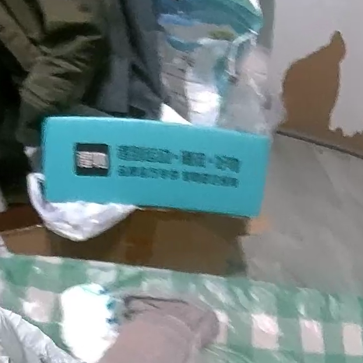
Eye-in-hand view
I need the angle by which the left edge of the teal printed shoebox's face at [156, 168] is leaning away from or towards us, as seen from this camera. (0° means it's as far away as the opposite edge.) Towards us by 5 degrees.
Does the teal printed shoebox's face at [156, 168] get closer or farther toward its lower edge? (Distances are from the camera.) Farther.
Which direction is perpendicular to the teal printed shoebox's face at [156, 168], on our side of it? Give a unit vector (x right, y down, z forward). (0.15, 0.26, -0.95)
